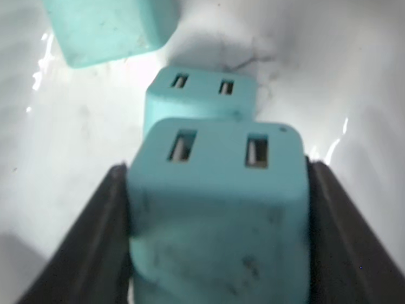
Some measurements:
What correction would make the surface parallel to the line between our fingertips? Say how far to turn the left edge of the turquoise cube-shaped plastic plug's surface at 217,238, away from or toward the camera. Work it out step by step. Normal (right, down, forward): (-0.12, 0.49, -0.87)
Line between the fingertips: (1.00, 0.01, 0.01)
Result: turn it 7° toward the camera
